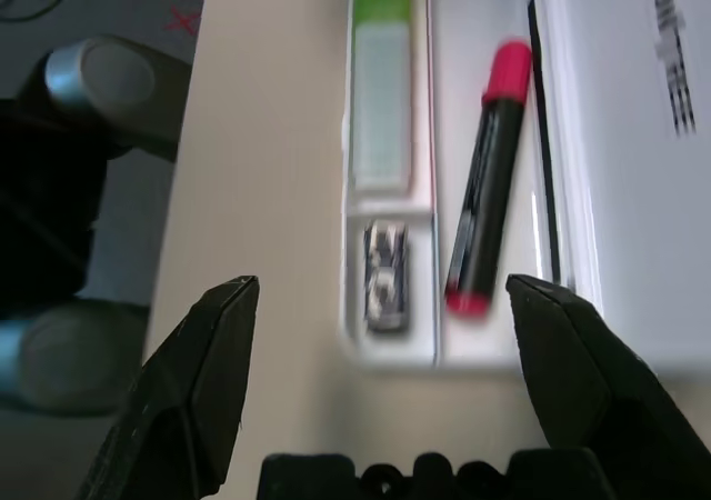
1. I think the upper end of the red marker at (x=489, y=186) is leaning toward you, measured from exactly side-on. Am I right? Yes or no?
No
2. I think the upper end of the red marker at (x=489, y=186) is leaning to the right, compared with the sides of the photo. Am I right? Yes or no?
Yes
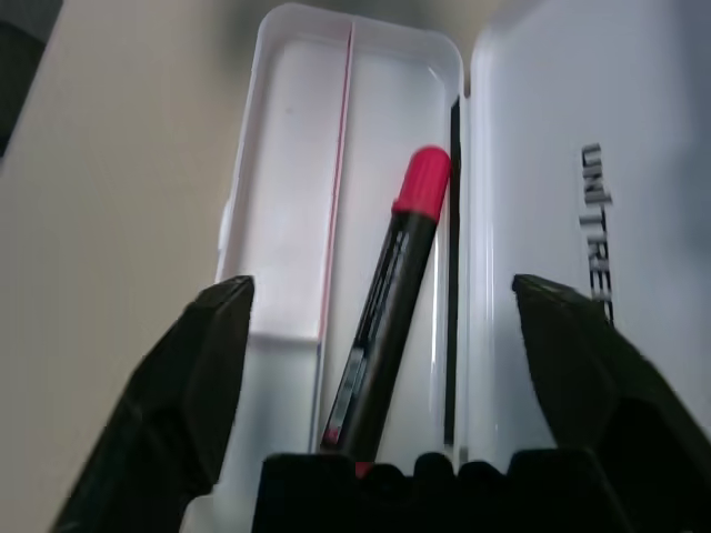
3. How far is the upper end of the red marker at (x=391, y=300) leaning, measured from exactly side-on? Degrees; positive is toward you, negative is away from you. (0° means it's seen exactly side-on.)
-16
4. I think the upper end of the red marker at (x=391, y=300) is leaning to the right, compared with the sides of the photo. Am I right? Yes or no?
Yes
